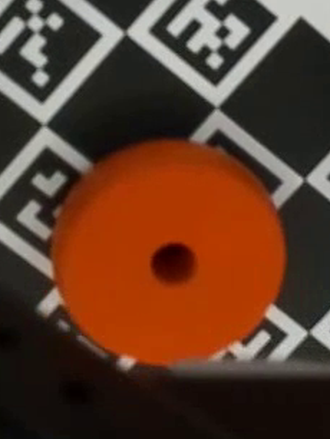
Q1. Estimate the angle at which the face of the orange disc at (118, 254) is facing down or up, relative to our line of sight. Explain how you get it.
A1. Normal (right, down, forward): (0.15, 0.43, -0.89)
Result: Down by 27°.

